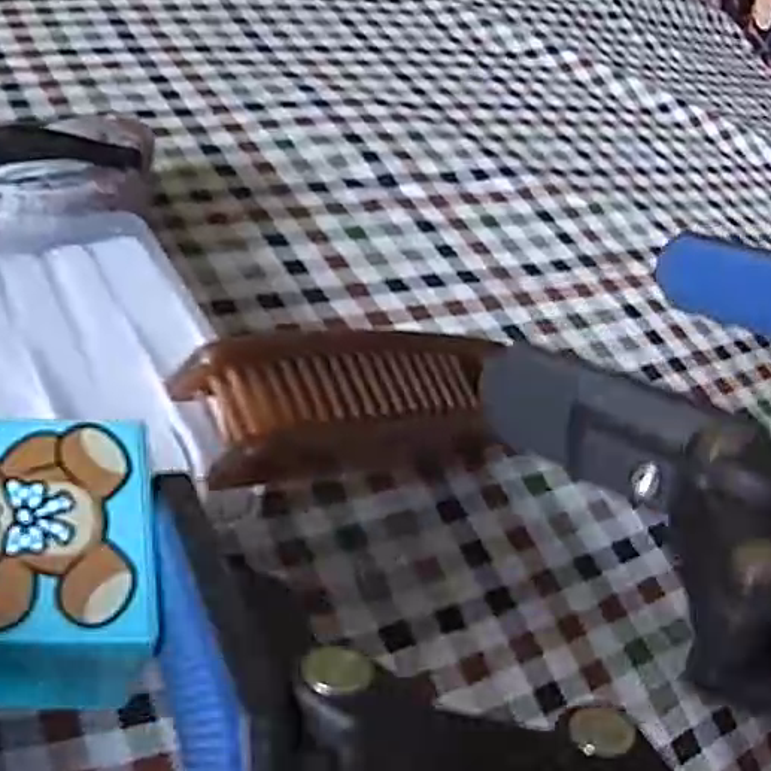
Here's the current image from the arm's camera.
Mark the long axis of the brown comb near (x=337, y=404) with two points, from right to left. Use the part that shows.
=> (x=501, y=385) and (x=170, y=419)
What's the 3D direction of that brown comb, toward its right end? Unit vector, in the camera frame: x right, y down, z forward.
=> x=0.61, y=-0.05, z=0.79
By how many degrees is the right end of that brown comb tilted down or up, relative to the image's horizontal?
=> up by 6°
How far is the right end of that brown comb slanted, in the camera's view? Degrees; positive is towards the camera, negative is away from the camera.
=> -52
